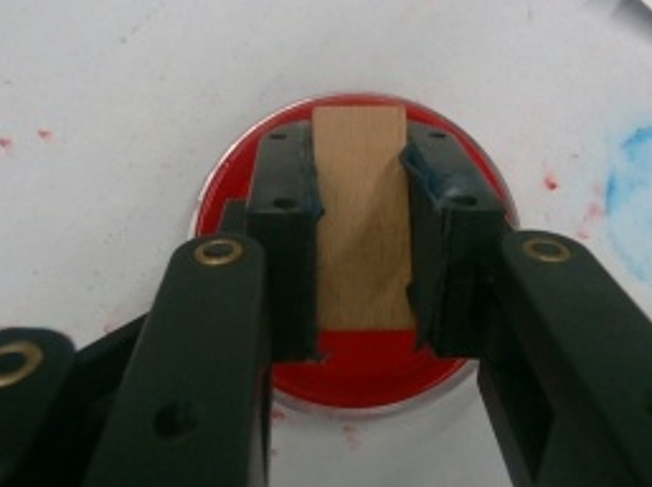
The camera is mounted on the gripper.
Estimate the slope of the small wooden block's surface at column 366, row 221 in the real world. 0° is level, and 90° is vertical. 16°
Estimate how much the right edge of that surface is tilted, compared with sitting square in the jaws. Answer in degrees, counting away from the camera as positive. 1
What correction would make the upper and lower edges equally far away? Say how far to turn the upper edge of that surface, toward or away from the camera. turn it 1° away from the camera
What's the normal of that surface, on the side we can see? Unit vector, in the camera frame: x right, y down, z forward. [0.02, 0.06, -1.00]
